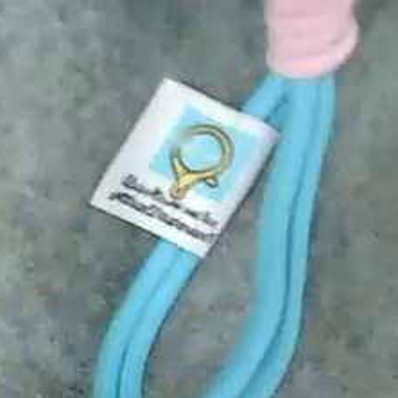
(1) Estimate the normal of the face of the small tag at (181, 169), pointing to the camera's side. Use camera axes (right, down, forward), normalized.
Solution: x=0.28, y=0.17, z=-0.94
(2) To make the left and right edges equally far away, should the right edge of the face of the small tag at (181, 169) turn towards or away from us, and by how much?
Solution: turn it 16 deg towards us
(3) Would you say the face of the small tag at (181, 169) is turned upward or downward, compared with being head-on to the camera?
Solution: down
